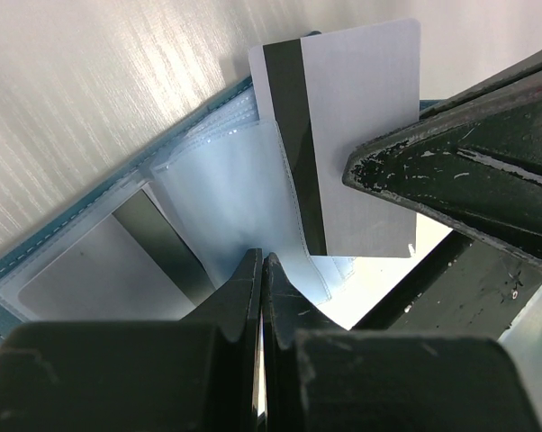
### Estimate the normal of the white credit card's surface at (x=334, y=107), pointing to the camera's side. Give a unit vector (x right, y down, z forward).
x=-0.28, y=0.52, z=-0.80

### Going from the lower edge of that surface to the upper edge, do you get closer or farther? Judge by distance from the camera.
Closer.

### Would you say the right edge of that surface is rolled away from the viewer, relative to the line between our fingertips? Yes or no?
No.

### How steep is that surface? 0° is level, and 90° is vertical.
51°.

